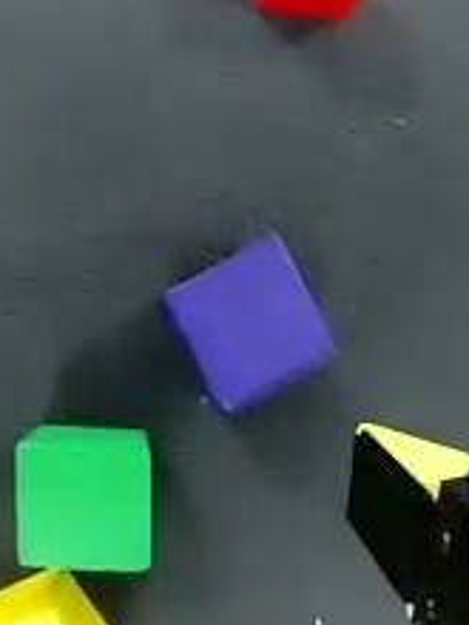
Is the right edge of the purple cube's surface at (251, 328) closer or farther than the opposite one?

farther

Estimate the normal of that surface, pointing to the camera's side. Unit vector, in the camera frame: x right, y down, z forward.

x=0.17, y=-0.03, z=-0.99

